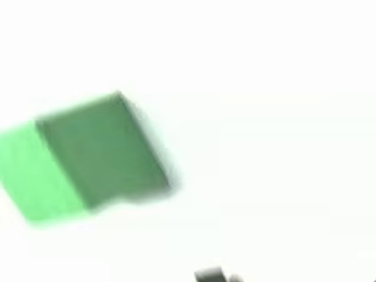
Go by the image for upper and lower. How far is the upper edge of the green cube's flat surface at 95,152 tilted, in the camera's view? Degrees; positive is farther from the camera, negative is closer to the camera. 12
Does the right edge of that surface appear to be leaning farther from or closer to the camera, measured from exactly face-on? Farther from the camera.
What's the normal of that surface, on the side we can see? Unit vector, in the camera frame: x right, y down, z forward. x=0.67, y=-0.17, z=-0.73
